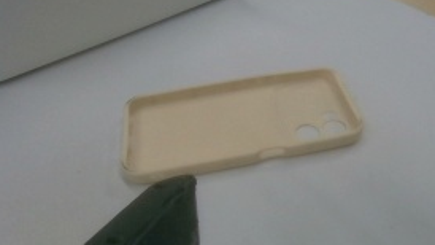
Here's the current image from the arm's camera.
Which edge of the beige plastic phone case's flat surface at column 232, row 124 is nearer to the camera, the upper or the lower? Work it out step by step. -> Normal (right, down, forward): x=-0.16, y=-0.71, z=-0.68
Result: the lower edge
